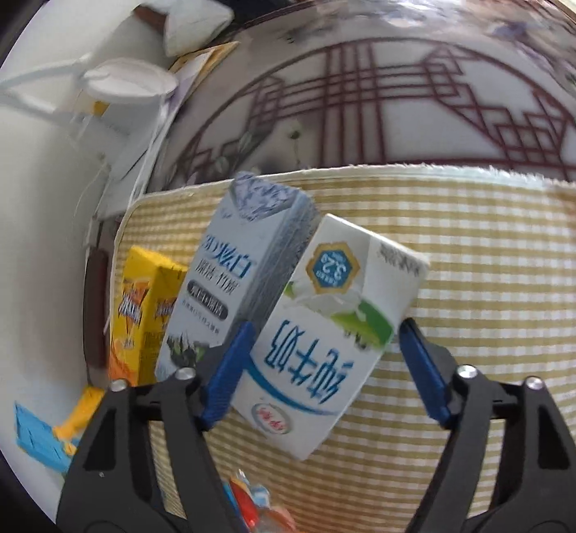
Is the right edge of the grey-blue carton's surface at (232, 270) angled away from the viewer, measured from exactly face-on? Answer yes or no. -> No
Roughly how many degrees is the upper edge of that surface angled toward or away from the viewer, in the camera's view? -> 14° away
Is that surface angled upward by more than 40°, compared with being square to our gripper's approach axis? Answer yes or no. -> No
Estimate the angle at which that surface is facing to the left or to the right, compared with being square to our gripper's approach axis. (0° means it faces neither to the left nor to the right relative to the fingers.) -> 20° left
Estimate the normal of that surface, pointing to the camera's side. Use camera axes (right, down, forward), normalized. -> [-0.44, -0.20, -0.88]
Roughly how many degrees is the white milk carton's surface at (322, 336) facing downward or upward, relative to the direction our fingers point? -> 28° up
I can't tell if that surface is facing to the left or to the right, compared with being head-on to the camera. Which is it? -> Left
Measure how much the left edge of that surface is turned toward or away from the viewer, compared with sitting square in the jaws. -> 20° away
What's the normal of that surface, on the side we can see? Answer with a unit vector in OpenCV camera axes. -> [-0.47, -0.18, -0.86]
